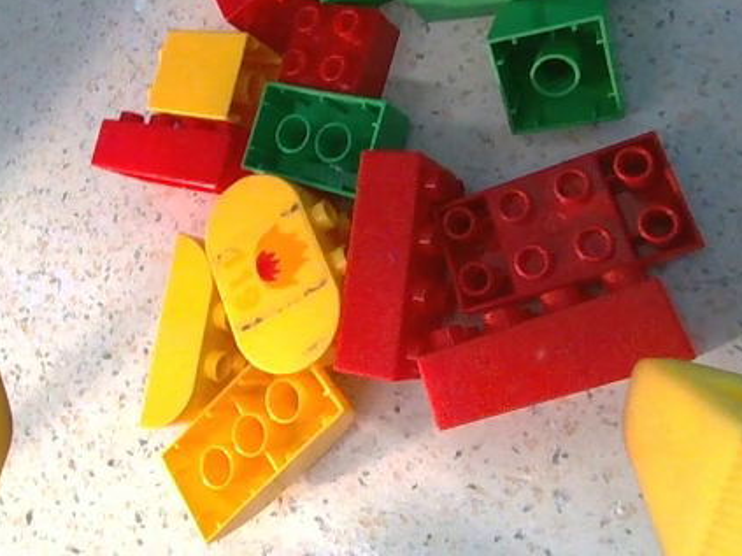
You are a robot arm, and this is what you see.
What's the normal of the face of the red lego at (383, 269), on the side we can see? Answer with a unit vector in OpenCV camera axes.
[-0.42, -0.08, -0.91]
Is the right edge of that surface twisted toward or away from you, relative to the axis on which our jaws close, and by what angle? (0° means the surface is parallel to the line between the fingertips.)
29° toward
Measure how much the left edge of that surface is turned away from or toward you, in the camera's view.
24° away
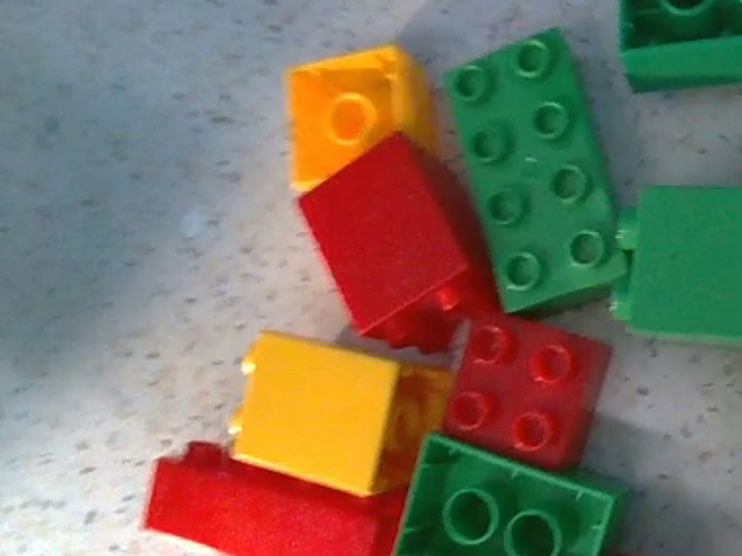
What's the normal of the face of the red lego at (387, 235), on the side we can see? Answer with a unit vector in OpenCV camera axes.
[-0.49, -0.16, -0.86]
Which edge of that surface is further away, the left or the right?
left
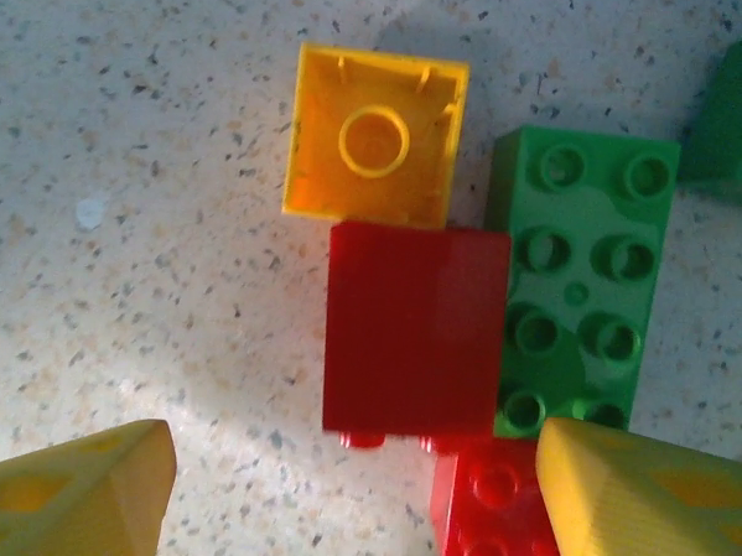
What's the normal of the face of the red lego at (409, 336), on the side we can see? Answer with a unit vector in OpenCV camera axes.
[0.02, 0.14, -0.99]
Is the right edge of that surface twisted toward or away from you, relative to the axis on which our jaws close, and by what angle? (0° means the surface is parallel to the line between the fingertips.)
1° toward
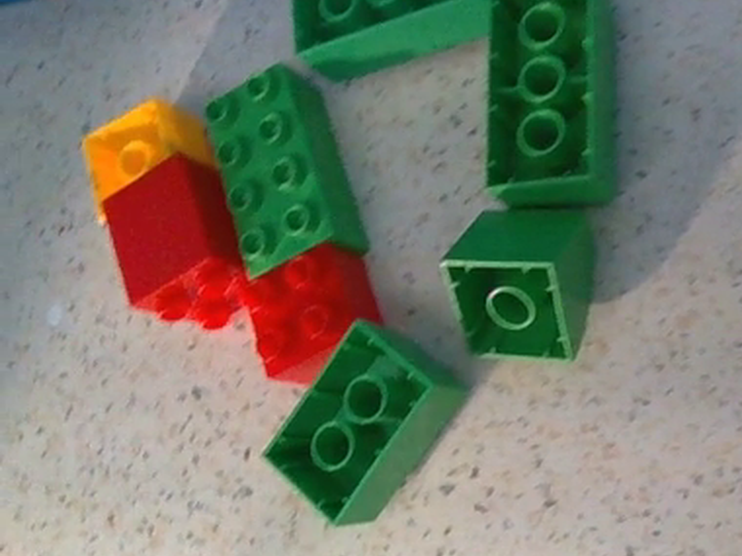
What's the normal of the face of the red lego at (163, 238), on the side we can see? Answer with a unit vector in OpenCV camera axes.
[-0.55, -0.22, -0.81]
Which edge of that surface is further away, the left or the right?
left
